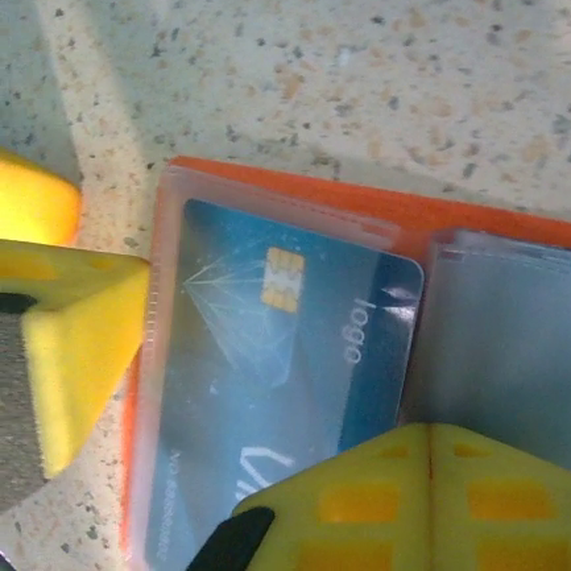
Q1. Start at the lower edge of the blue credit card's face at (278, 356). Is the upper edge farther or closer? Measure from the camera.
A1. Closer.

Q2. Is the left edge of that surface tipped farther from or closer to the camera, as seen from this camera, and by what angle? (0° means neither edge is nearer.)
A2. 39° farther.

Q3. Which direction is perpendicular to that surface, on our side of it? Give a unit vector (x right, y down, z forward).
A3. [-0.60, 0.12, -0.79]

